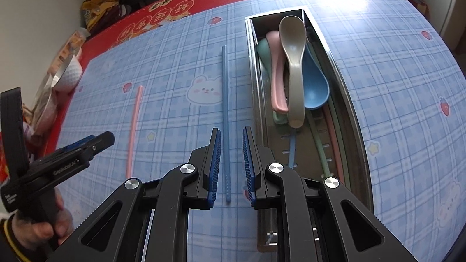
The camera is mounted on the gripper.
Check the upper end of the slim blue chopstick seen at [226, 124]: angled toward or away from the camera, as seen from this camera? away
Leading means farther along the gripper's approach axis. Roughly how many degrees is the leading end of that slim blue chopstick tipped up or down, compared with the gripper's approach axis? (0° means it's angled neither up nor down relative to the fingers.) up by 42 deg
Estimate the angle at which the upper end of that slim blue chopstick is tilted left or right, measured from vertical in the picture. left by 1 deg
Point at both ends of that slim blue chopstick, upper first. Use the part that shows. [224, 45] and [227, 202]
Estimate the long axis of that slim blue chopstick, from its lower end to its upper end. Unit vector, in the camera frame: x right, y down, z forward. [-0.03, -0.94, 0.35]
